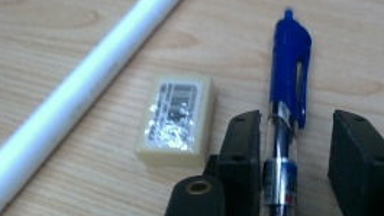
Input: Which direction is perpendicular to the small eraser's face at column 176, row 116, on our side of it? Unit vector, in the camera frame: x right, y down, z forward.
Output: [-0.18, -0.50, -0.85]
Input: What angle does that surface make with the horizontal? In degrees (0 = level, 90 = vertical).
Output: 2 degrees
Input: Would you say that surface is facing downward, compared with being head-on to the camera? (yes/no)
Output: no
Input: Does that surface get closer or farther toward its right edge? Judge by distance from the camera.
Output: closer
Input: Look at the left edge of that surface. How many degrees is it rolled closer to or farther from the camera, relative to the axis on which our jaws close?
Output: 0 degrees
